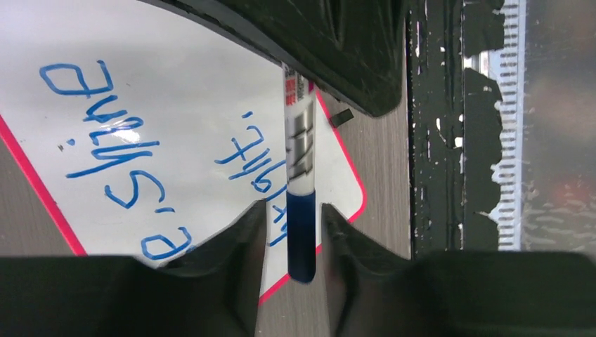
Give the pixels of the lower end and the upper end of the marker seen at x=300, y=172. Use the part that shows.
x=302, y=282 and x=298, y=63
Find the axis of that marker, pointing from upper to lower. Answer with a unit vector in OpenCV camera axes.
x=0.02, y=0.90, z=0.43
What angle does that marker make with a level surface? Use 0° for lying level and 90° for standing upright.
18 degrees
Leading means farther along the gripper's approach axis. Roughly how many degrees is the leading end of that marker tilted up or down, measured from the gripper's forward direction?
up by 66 degrees
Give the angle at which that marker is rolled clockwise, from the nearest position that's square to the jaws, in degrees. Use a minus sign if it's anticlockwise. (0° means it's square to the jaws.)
-1
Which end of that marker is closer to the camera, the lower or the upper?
upper
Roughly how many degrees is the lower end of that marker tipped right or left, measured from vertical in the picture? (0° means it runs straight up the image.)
right by 1 degree
